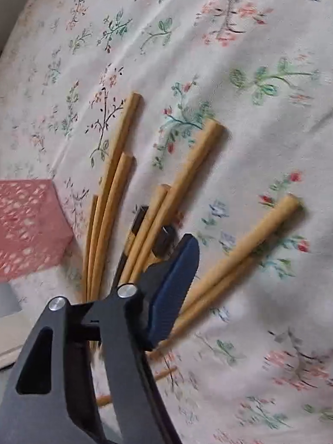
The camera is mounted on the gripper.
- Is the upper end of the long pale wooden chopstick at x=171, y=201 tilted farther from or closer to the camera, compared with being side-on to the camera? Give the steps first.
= Ends: upper x=218, y=122; lower x=131, y=281
Axis, lower to upper (right, down, forward): x=0.42, y=-0.73, z=-0.54
Result: closer
